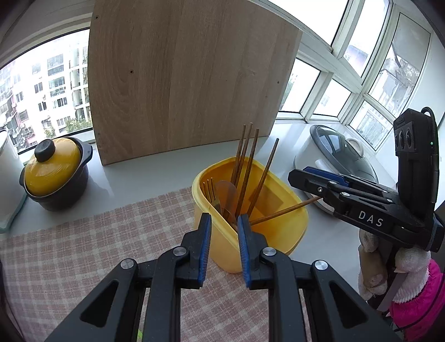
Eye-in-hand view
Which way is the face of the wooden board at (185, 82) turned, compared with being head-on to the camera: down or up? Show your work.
Normal (right, down, forward): x=0.52, y=0.62, z=-0.59
Result: Down
